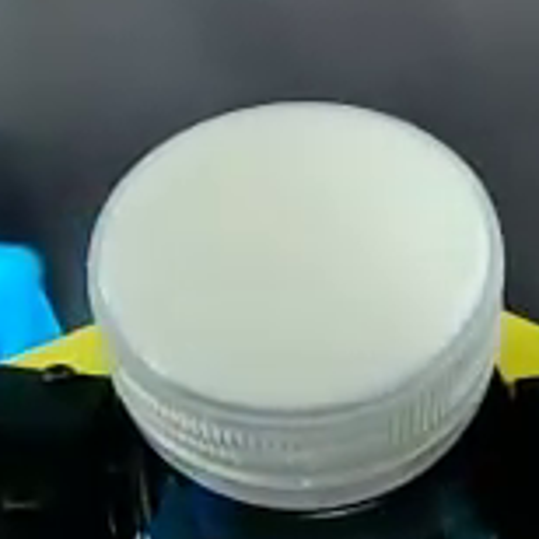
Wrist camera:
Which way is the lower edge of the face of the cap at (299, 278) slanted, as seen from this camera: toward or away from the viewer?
toward

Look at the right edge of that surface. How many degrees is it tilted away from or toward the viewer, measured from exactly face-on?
toward by 5°

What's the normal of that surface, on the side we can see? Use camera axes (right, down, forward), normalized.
[-0.10, -0.48, -0.87]

